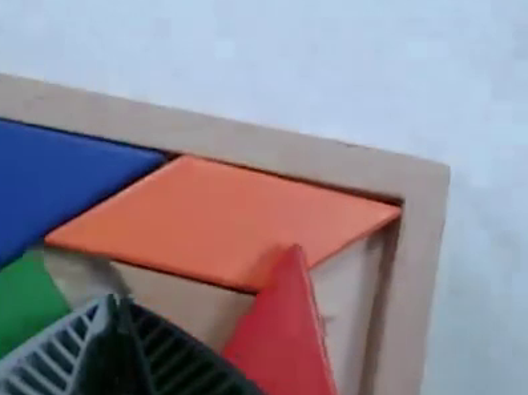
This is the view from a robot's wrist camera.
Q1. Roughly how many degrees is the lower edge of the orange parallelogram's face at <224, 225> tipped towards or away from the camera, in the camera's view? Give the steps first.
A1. Normal (right, down, forward): (0.23, -0.18, -0.96)
Result: Towards the camera by 8 deg.

